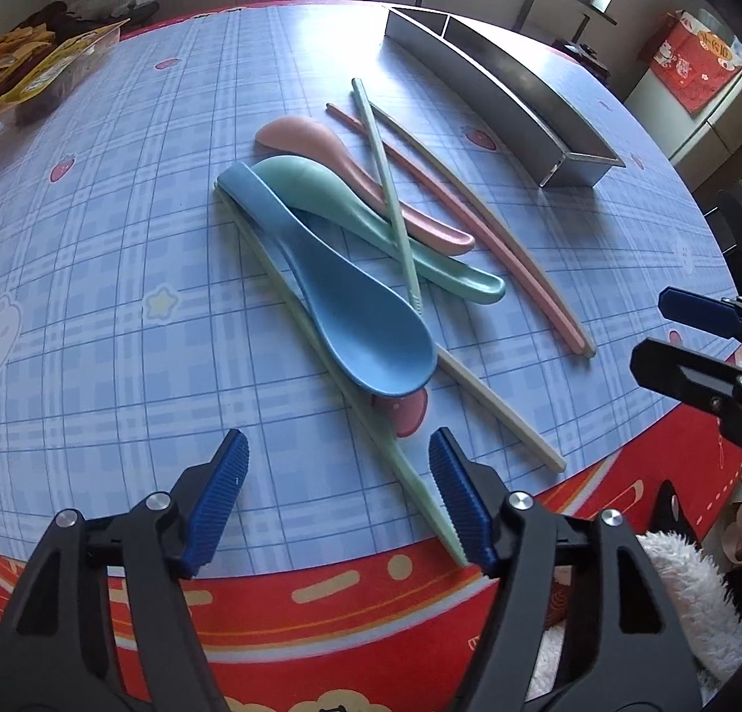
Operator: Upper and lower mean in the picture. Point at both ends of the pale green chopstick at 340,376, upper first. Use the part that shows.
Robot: 216,184 and 467,564
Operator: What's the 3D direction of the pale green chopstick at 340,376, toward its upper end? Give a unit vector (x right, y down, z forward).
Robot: x=-0.56, y=-0.82, z=0.13
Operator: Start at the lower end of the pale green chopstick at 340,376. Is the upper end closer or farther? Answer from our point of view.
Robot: farther
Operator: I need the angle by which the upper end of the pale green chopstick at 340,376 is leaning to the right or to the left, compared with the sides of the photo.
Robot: to the left by 33°
